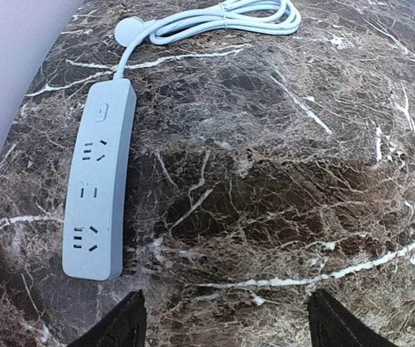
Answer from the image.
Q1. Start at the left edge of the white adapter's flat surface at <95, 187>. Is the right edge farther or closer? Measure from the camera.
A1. Closer

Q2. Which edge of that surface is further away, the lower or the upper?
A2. Upper

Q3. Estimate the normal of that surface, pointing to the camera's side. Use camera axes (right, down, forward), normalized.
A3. [-0.07, -0.33, -0.94]

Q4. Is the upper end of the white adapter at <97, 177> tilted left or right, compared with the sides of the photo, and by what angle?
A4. 7° right

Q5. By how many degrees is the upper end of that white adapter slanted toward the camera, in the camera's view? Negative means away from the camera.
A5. -20

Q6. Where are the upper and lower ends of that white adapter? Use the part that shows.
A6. <115, 77> and <92, 279>

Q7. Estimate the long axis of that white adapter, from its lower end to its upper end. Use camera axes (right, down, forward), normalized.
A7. [-0.02, -0.94, 0.33]

